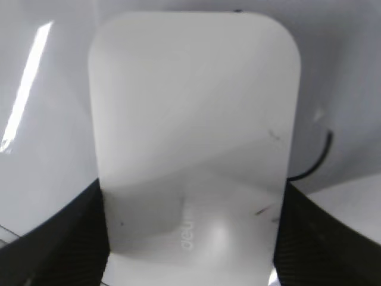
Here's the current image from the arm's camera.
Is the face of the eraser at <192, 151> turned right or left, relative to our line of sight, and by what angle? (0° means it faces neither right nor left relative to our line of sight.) Left by 5 degrees.
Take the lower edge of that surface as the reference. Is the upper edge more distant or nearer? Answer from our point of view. Nearer.
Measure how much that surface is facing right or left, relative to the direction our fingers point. Left by 6 degrees.
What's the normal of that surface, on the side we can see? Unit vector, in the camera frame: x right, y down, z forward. x=-0.09, y=0.37, z=-0.92
